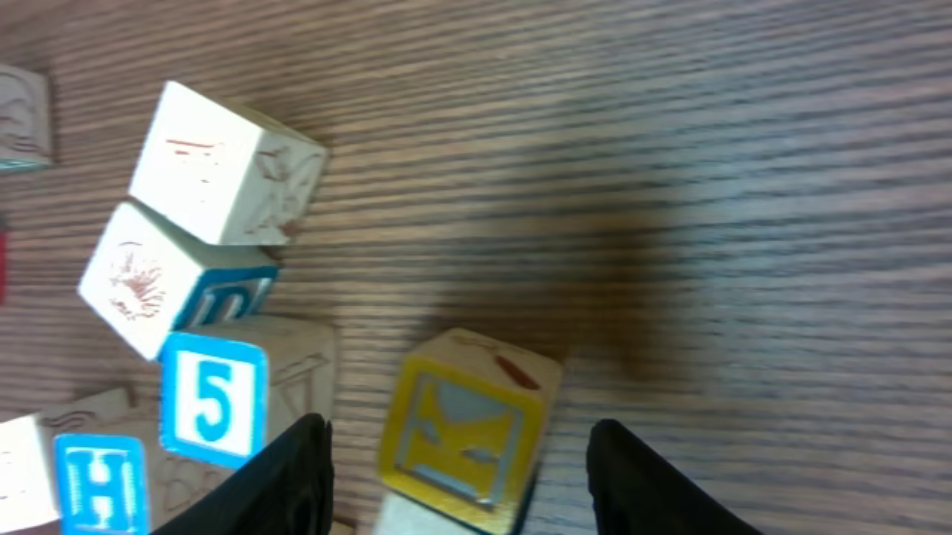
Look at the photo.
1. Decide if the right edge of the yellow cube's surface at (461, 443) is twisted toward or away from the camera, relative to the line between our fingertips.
Toward the camera
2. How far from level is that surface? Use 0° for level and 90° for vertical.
7°
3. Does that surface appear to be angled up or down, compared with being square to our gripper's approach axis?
Up
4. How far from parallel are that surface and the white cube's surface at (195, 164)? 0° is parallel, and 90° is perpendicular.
7°
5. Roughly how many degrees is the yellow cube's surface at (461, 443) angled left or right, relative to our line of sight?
Left by 15°
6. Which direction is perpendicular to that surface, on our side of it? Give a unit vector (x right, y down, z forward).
(-0.23, -0.08, -0.97)
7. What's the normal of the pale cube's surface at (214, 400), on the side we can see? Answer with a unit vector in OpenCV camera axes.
(-0.26, 0.04, -0.96)
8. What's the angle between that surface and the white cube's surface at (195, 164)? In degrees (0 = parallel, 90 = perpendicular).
0°
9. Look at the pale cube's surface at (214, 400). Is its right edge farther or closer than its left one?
Closer
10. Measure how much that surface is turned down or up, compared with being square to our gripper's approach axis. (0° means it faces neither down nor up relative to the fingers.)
Up by 22°
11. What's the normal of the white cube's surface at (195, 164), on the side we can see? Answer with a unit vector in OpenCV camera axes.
(-0.26, 0.04, -0.97)
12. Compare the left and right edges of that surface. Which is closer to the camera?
The right edge
